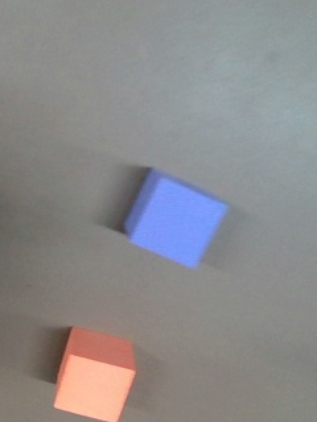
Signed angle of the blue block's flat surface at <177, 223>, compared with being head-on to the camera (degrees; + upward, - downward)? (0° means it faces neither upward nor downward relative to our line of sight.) -15
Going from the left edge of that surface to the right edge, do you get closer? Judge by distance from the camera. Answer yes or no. No
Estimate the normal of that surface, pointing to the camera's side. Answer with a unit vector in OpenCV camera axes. x=0.13, y=0.24, z=-0.96
